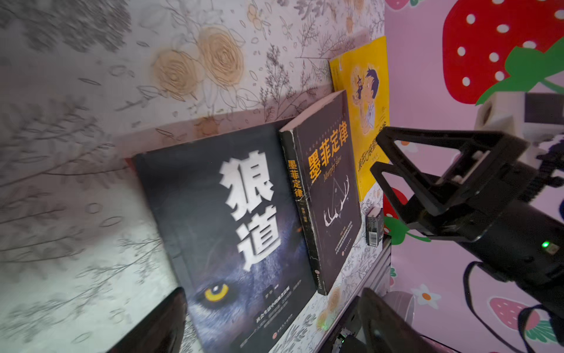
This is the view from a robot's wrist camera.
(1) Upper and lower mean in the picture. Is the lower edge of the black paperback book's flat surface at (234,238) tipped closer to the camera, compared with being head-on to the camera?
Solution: no
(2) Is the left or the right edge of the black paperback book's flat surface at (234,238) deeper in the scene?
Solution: right
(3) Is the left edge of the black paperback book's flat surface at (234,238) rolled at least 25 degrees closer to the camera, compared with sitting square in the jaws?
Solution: yes
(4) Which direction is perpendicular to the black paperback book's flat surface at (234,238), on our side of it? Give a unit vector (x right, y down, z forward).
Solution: x=0.71, y=0.09, z=-0.70
